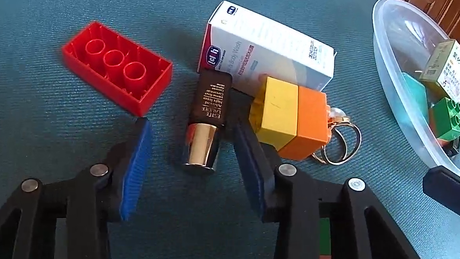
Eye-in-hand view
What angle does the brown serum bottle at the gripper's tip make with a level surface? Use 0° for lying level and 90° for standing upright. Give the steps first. Ends: upper (x=216, y=70); lower (x=197, y=171)
Axis, lower to upper (right, down, forward): (0.11, -0.91, 0.40)
Up: (0.23, -0.41, -0.88)
Result: 3 degrees
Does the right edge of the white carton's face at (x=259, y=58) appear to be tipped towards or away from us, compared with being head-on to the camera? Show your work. Normal (right, down, forward): (-0.30, 0.80, -0.51)
Result: towards
